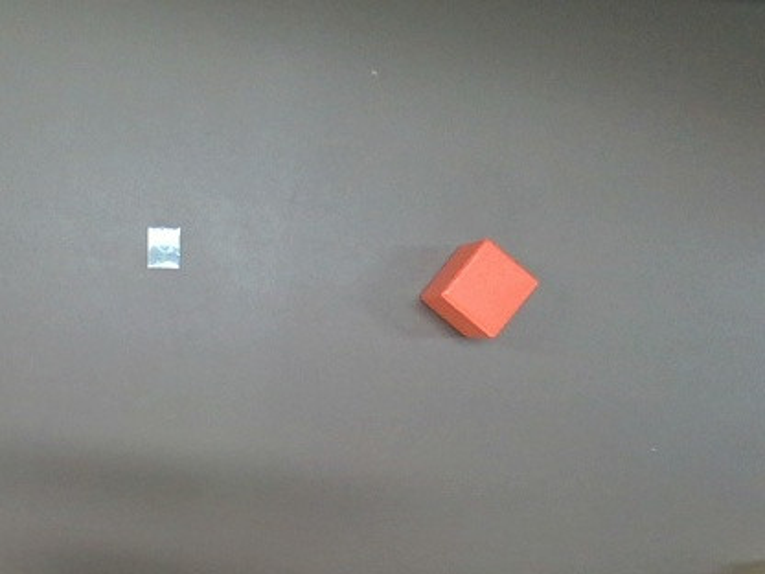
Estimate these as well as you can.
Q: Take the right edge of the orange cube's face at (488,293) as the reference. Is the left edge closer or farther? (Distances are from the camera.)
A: Closer
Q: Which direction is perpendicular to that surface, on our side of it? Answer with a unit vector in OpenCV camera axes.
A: (0.27, -0.03, -0.96)
